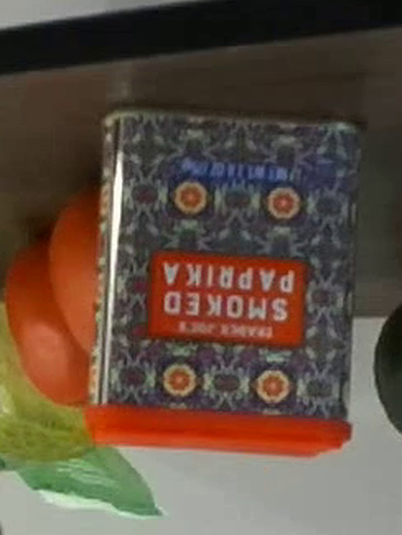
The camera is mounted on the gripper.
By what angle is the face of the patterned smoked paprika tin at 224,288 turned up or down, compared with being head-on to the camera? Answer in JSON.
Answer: {"direction": "up", "degrees": 10}
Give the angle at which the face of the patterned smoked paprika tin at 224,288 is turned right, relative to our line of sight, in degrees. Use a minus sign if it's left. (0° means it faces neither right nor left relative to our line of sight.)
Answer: 6
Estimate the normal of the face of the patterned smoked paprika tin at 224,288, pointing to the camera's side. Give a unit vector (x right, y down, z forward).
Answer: [0.08, -0.20, -0.98]
